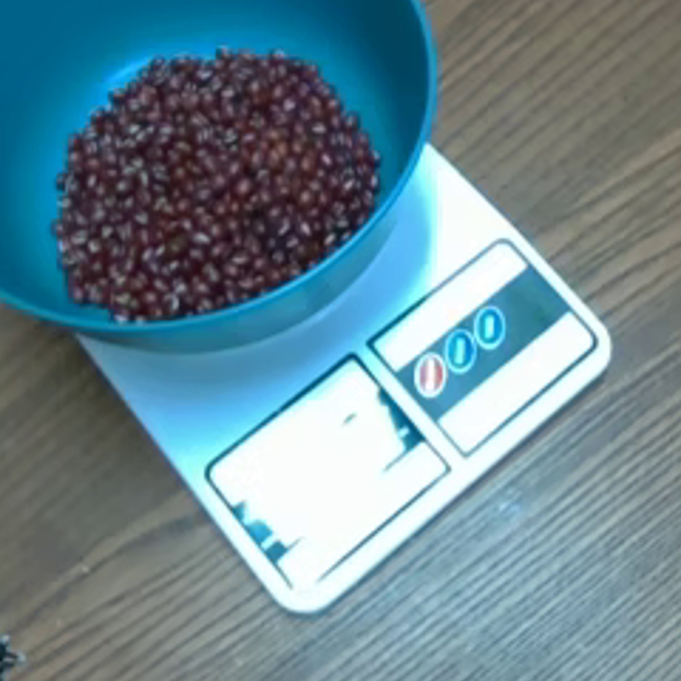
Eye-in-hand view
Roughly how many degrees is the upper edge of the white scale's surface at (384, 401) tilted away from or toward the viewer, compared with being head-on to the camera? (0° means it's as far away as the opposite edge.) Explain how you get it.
Normal (right, down, forward): x=-0.07, y=-0.31, z=-0.95
Result: Away by 14 deg
